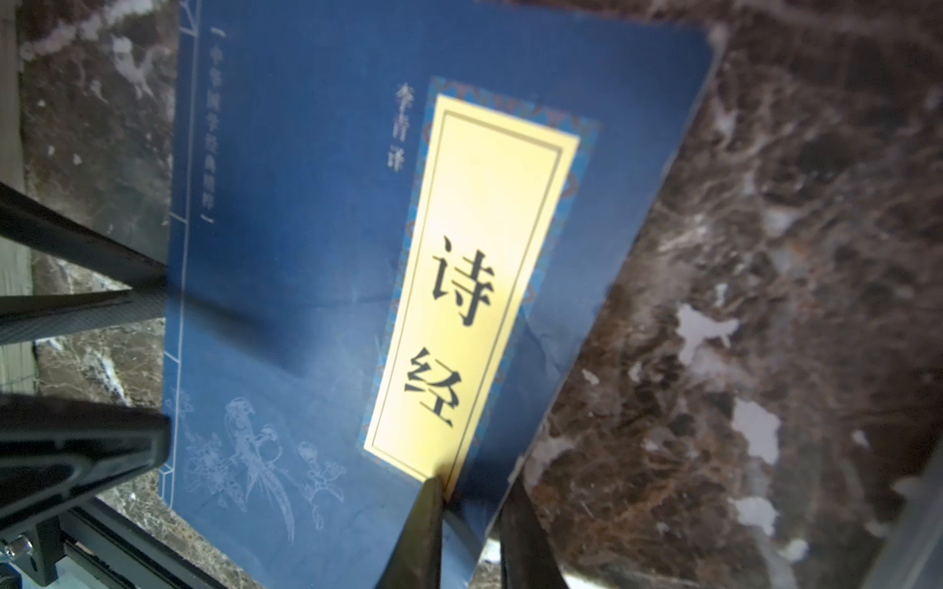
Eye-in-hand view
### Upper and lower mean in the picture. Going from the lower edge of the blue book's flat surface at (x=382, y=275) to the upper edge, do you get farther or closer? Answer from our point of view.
closer

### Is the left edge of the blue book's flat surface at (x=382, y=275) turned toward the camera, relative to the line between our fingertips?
nope

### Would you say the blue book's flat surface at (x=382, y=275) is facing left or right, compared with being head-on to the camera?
left

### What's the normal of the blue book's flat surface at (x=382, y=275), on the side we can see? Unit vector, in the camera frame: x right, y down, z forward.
[-0.30, 0.18, -0.94]

